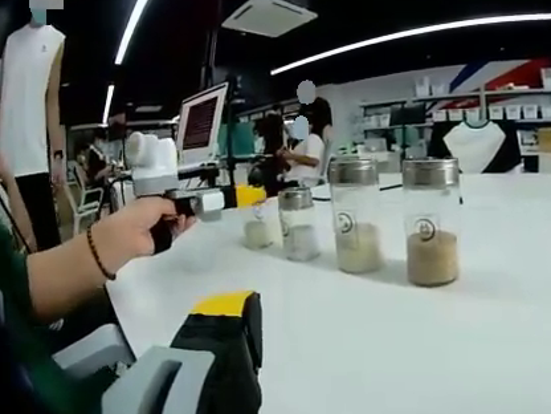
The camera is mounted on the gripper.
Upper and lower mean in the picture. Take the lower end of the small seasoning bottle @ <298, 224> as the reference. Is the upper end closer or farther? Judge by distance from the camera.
Closer
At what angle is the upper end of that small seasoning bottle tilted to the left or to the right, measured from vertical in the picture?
8 degrees to the left
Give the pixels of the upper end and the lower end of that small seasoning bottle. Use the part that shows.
<294, 188> and <304, 261>
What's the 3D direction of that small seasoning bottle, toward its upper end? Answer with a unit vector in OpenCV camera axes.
(-0.12, -0.98, -0.19)
